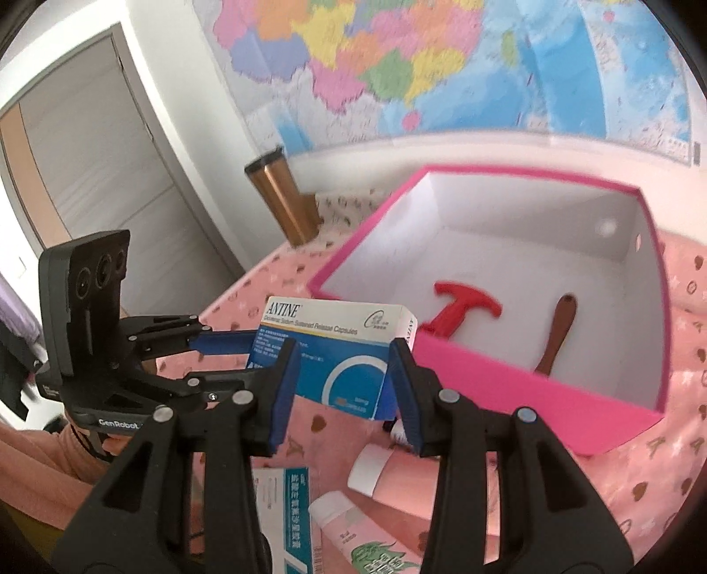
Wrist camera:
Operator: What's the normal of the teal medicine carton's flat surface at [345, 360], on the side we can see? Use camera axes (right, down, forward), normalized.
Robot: x=-0.48, y=-0.39, z=-0.79
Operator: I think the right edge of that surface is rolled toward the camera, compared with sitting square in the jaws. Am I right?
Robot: yes
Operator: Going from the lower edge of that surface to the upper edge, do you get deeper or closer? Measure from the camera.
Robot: deeper
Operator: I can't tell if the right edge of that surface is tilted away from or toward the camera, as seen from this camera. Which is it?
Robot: toward
